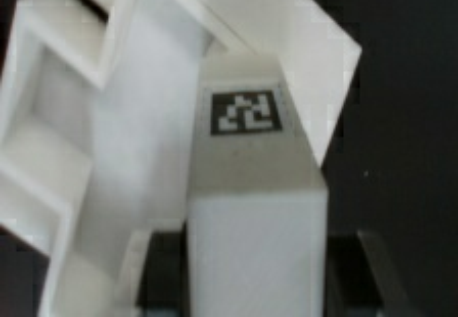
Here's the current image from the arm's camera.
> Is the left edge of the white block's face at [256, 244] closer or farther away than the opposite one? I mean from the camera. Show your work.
Normal (right, down, forward): x=0.07, y=0.40, z=-0.91
Result: closer
